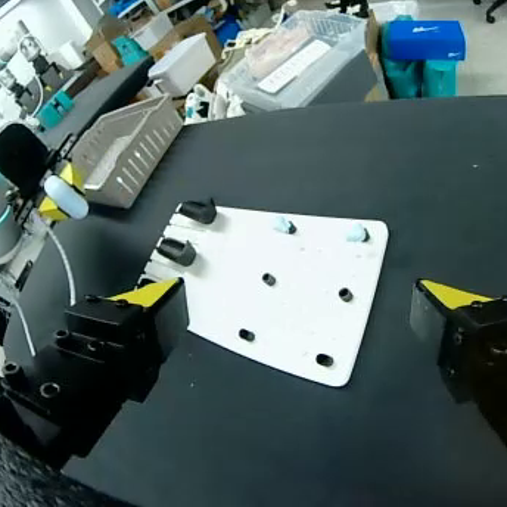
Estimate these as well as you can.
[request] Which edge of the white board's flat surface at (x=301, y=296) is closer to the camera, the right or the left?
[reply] Right
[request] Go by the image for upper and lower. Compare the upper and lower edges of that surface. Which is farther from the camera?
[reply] Upper
